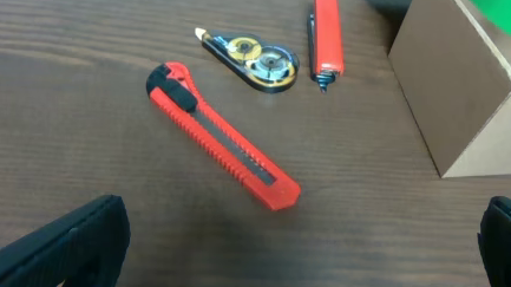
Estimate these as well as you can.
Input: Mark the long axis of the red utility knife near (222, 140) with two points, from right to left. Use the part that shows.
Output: (292, 205) and (150, 73)
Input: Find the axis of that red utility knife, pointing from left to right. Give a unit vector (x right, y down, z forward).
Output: (0.70, 0.62, -0.34)
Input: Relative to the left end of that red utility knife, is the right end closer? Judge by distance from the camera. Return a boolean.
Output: true
